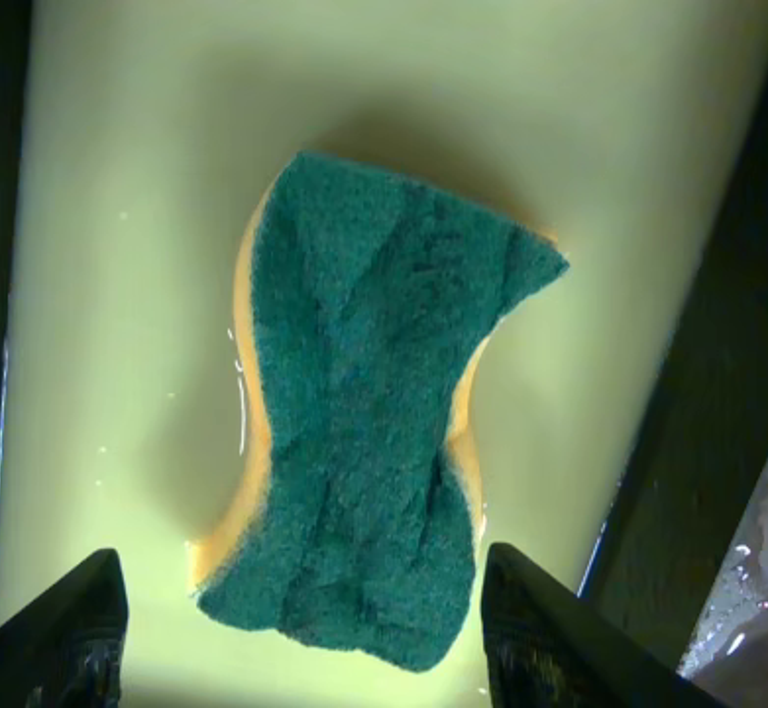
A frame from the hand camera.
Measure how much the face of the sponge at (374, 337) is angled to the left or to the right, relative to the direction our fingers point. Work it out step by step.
Normal (right, down, forward): (0.05, 0.23, -0.97)
Fingers: (-0.10, -0.44, 0.89)
Result: left by 4 degrees

